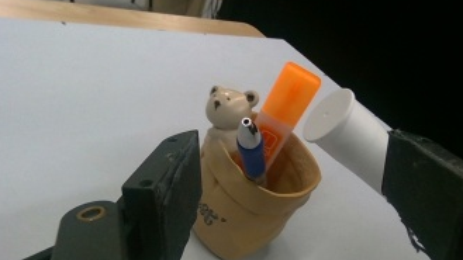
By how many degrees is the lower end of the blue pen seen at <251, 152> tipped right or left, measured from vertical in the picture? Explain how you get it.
Ends: lower <258, 186>; upper <245, 117>
Result: 11° right
